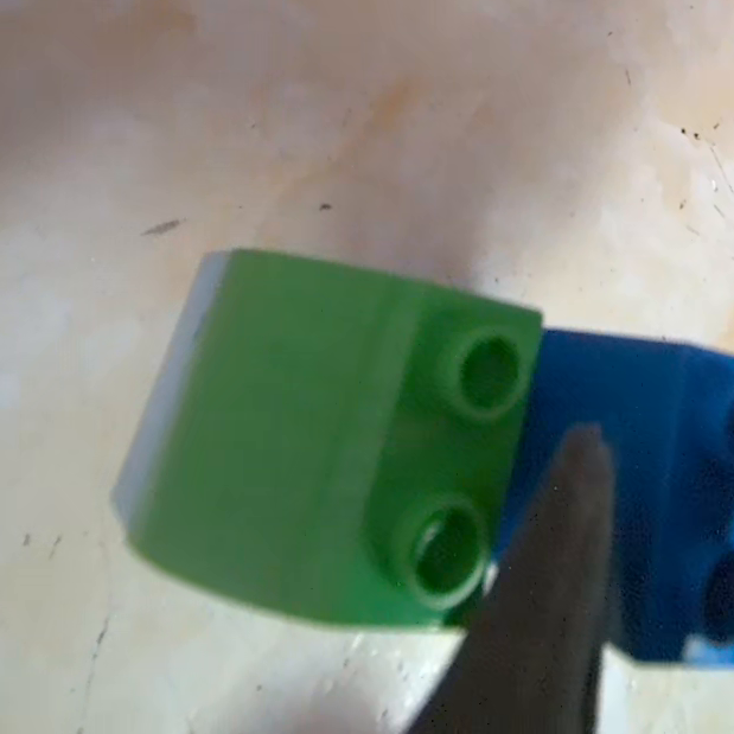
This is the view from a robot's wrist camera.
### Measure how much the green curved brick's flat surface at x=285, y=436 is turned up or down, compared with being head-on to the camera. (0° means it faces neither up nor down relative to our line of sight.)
3° up.

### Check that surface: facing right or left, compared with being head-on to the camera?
Left.

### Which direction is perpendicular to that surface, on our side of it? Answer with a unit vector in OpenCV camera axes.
[-0.62, -0.08, -0.78]

